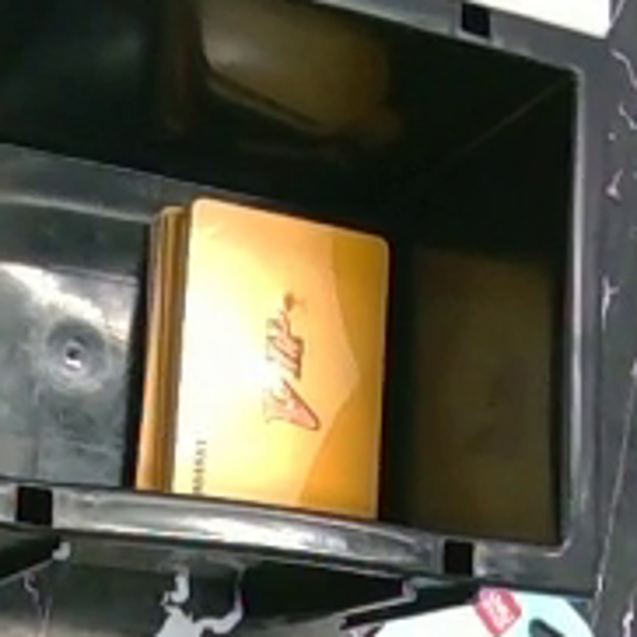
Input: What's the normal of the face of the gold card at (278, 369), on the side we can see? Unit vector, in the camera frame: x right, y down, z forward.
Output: x=0.51, y=-0.29, z=-0.81
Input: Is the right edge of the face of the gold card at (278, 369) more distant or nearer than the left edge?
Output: More distant.
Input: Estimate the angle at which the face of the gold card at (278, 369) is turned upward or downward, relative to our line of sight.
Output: Upward by 17 degrees.
